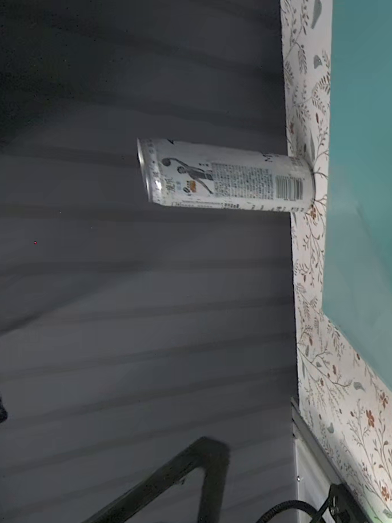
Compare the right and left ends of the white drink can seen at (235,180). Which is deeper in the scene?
right
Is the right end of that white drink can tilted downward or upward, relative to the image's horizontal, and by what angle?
6 degrees down
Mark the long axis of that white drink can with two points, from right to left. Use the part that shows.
(314,188) and (140,169)
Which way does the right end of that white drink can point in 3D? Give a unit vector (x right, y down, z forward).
[0.99, -0.07, 0.11]
